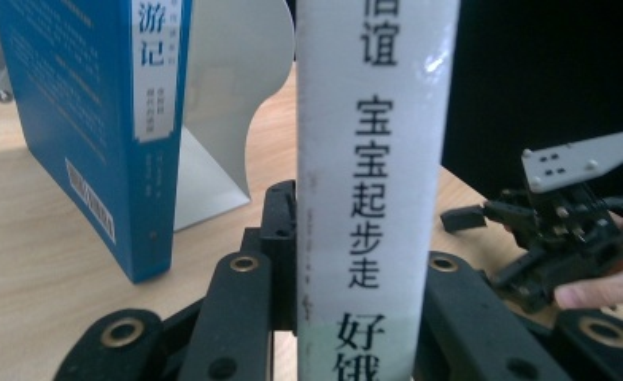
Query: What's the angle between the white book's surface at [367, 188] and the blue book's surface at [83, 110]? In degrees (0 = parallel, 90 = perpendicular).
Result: 38°
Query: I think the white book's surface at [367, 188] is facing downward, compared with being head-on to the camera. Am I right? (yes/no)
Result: Yes
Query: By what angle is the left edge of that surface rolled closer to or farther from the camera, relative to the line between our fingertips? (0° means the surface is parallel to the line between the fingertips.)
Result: Farther by 4°
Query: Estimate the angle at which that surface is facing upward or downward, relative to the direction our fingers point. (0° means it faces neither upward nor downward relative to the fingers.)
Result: Down by 2°
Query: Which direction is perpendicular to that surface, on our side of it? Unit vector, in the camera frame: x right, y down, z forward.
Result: (0.00, 0.33, -0.94)
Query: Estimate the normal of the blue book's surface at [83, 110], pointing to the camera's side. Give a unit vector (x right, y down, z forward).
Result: (-0.61, 0.35, -0.71)
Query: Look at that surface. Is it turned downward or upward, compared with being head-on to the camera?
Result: Down
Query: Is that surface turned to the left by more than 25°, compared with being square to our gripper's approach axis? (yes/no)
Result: Yes
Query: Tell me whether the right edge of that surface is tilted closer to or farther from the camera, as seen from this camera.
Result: Closer
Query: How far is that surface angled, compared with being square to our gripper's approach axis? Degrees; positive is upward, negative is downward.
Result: -10
